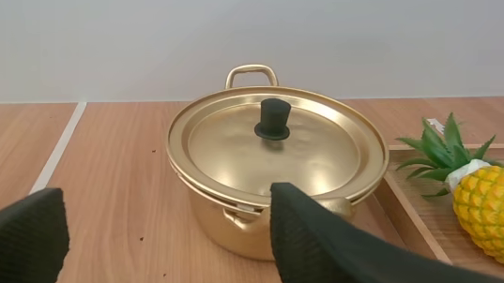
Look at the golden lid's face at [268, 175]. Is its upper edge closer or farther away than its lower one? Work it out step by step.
Normal (right, down, forward): (0.06, -0.82, -0.56)
Result: farther away
